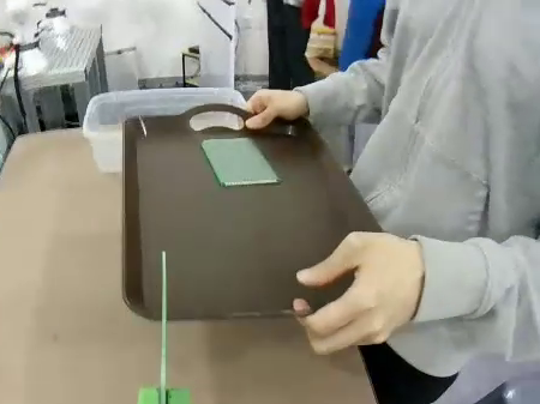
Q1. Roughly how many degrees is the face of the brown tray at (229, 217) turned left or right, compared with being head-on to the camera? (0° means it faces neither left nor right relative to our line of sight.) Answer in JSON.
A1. {"direction": "right", "degrees": 8}

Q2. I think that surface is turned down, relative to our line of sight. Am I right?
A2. no

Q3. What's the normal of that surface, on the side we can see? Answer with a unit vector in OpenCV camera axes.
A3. [0.15, -0.78, -0.60]

